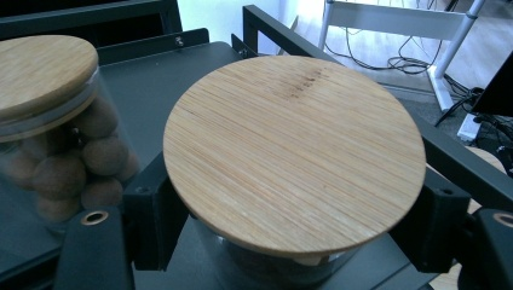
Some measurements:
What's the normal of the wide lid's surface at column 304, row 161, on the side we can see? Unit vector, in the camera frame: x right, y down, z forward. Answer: (0.01, -0.63, -0.78)
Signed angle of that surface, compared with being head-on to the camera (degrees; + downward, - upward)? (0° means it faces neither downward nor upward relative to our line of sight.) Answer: -36
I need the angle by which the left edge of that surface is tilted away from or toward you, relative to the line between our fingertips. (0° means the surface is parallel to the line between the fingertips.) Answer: 0 degrees
